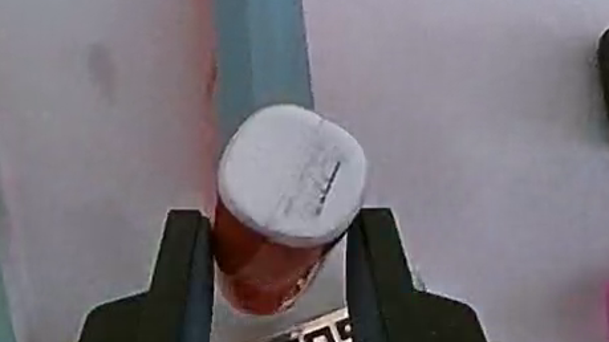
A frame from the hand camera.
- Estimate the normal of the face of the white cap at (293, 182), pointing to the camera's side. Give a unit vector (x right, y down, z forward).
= [0.11, -0.29, -0.95]
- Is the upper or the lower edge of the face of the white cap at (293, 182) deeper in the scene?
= The upper edge.
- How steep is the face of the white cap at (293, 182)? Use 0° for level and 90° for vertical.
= 5°.
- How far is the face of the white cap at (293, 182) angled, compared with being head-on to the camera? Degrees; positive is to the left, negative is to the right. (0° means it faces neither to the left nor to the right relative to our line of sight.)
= -6
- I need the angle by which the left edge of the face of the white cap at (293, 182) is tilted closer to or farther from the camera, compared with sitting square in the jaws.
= Closer to the camera by 3°.
